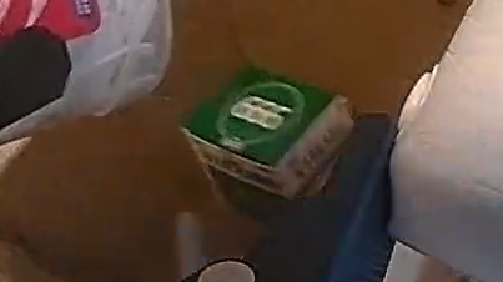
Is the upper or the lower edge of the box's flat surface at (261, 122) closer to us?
The lower edge.
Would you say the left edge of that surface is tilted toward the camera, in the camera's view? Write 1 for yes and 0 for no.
0
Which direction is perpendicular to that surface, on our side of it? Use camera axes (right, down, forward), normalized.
[-0.32, -0.69, -0.64]
